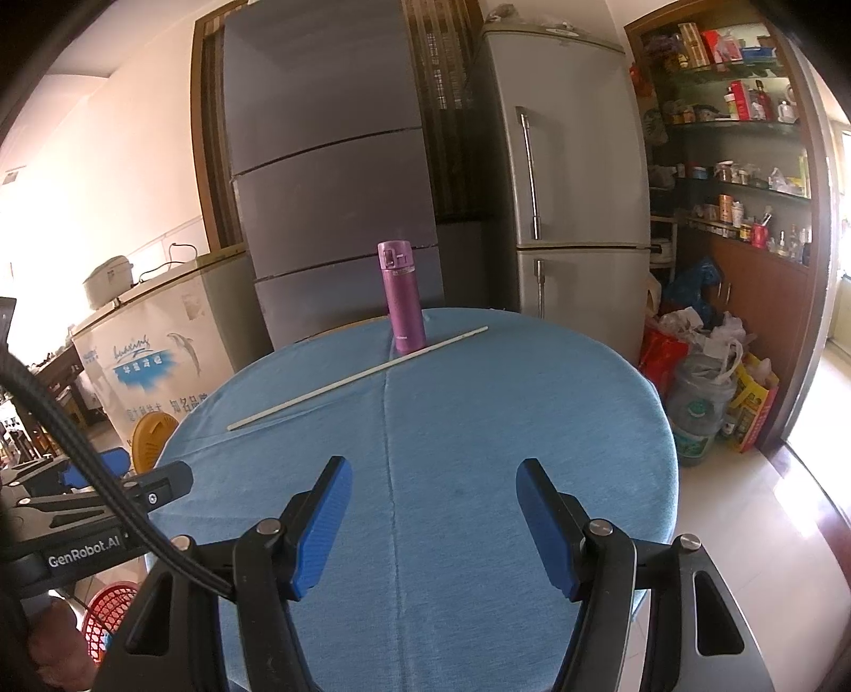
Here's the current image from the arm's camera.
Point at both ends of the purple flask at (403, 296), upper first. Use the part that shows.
(393, 239) and (413, 353)
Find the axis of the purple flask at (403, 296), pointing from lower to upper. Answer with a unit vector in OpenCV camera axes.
[-0.13, -0.88, -0.46]
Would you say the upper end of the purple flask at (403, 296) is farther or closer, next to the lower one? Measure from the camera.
Closer.
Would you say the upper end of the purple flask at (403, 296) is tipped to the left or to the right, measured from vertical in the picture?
Left.
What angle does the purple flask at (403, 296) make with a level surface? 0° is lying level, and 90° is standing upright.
87°.
